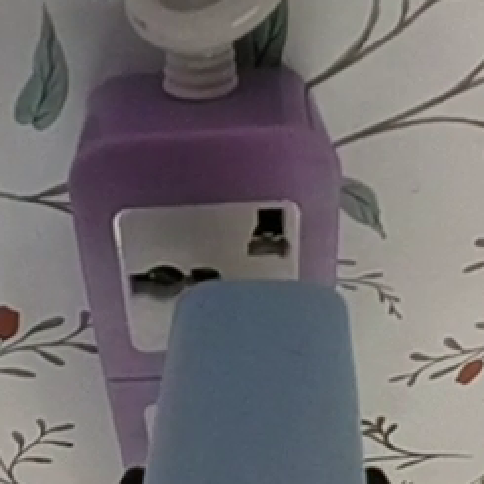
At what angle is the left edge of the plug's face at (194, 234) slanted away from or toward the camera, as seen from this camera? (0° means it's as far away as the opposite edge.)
2 degrees toward
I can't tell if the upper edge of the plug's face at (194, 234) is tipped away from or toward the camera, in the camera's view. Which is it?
Toward
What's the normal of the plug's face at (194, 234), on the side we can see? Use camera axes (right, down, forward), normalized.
x=0.10, y=0.53, z=-0.84
